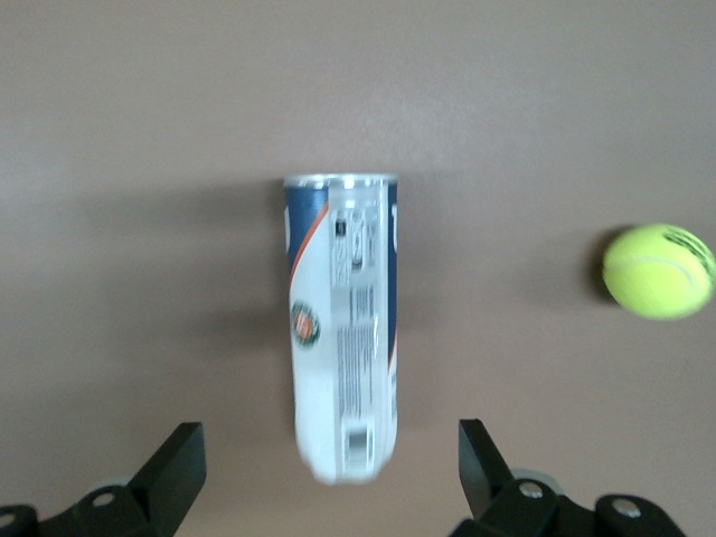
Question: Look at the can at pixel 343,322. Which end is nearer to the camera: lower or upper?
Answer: Upper

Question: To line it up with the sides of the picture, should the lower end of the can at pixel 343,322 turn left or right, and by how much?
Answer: Turn it 4° left

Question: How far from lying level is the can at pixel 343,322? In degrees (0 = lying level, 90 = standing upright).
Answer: 0°

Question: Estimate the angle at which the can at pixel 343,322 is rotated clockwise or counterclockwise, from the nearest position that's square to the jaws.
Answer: 2° counterclockwise

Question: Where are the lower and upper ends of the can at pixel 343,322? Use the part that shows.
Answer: 353,483 and 333,174

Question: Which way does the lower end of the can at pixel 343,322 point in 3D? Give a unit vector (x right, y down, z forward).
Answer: x=0.05, y=0.97, z=0.24

